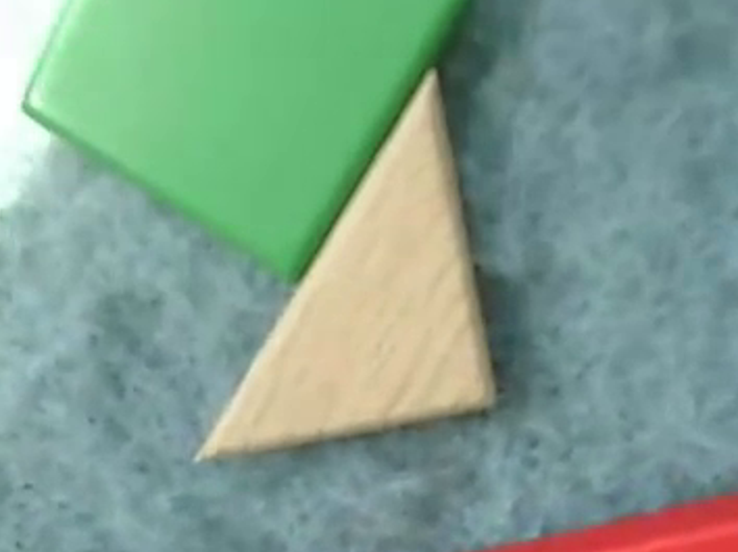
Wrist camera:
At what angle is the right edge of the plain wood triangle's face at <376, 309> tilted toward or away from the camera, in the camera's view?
toward by 4 degrees
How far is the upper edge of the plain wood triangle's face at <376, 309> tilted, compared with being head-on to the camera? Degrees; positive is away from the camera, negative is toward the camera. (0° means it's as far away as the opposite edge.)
-7
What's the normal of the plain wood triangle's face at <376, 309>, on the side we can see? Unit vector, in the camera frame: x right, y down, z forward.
[-0.07, 0.09, -0.99]
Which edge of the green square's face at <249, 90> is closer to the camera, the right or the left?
right
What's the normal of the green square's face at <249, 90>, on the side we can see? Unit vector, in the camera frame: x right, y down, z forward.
[-0.08, 0.12, -0.99]
